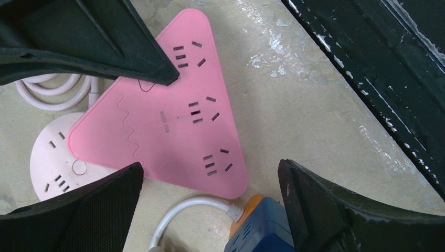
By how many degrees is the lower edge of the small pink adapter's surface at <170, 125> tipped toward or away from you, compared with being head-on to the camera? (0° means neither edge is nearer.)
4 degrees away
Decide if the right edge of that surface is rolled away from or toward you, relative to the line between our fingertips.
away
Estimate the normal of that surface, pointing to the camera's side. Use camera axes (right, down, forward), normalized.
x=0.33, y=0.08, z=-0.94
